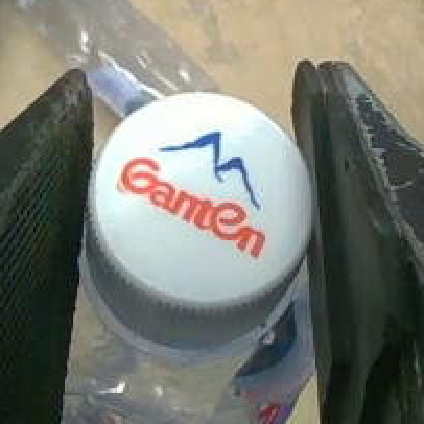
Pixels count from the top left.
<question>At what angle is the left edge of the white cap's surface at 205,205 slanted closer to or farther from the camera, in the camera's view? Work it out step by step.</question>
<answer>Normal (right, down, forward): [0.19, -0.35, -0.92]
Result: Closer to the camera by 11°</answer>
